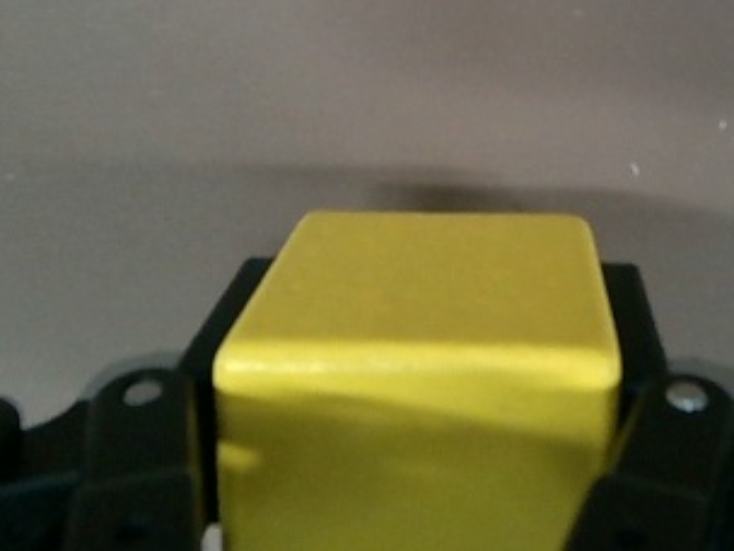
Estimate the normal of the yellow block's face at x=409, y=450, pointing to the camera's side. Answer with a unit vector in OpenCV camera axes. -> [-0.13, 0.44, -0.89]
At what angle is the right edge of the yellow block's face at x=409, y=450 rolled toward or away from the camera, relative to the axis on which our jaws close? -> 0°
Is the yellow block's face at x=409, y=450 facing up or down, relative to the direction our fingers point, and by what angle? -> 2° down
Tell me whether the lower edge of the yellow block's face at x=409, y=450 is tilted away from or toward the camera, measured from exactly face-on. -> away
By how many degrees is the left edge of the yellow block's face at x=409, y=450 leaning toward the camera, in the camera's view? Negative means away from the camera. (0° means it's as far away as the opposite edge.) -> -6
